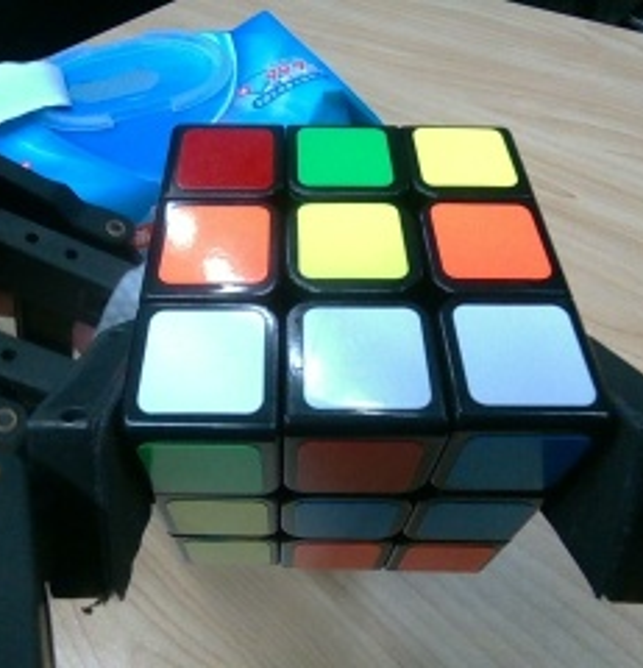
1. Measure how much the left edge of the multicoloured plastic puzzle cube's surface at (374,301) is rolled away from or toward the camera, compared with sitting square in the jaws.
0°
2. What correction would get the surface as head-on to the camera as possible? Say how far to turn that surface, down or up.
turn it 34° down
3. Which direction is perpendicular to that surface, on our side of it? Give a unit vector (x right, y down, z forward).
[0.06, -0.52, -0.85]
